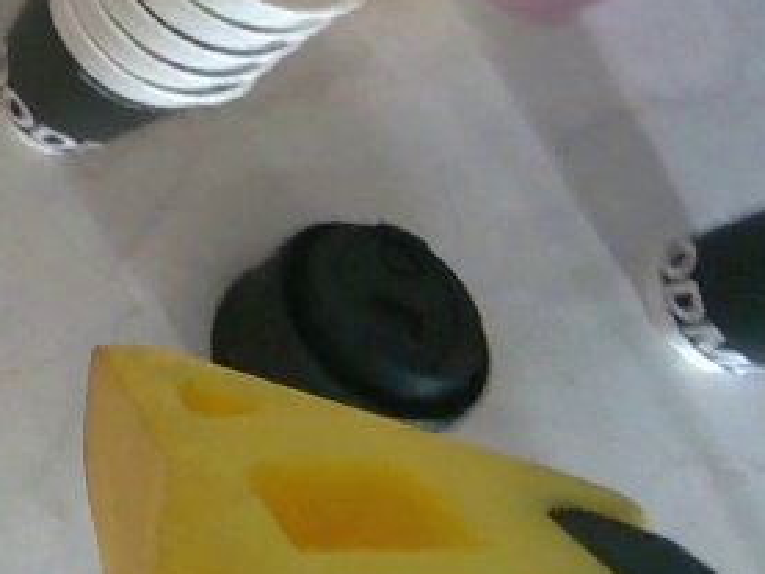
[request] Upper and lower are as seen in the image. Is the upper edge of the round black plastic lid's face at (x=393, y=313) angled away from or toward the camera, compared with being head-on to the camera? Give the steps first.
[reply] Normal (right, down, forward): x=0.54, y=-0.48, z=-0.69
Result: away from the camera
